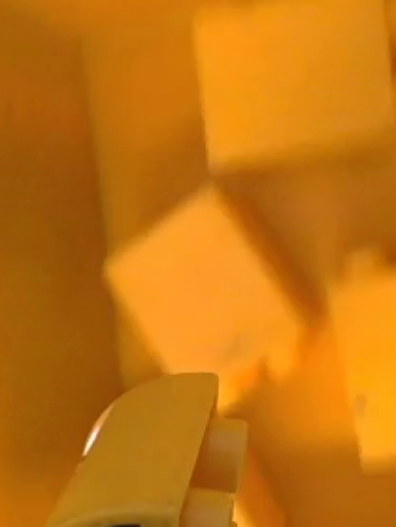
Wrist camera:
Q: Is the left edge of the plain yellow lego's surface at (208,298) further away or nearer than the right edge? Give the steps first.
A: Normal (right, down, forward): x=-0.27, y=-0.01, z=-0.96
Result: Further away.
